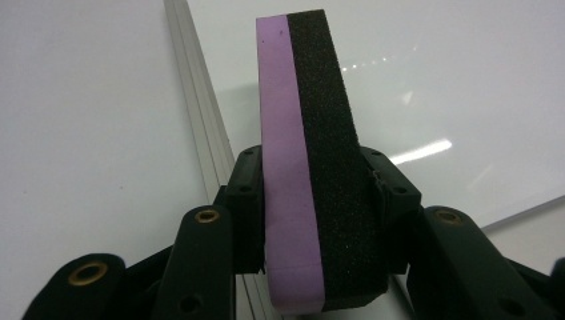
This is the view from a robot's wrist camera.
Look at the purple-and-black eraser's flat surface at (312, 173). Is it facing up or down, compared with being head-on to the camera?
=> Up
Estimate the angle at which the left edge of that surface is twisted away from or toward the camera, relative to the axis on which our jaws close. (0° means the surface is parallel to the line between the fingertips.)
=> Away from the camera by 4°
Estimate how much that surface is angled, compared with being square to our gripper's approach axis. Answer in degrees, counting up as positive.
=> 44
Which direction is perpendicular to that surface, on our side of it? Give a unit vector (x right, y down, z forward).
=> [-0.07, -0.45, -0.89]
